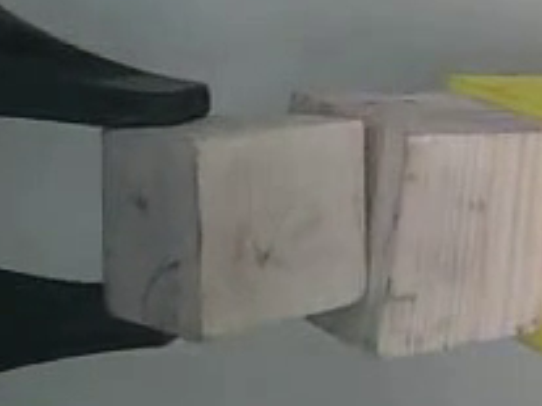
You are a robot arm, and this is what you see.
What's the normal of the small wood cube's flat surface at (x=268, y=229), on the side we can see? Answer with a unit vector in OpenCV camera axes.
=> (0.58, 0.09, -0.81)
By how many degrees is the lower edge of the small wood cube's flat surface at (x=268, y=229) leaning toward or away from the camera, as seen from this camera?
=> Away by 7°.
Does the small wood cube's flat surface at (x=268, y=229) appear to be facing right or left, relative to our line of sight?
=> Right.
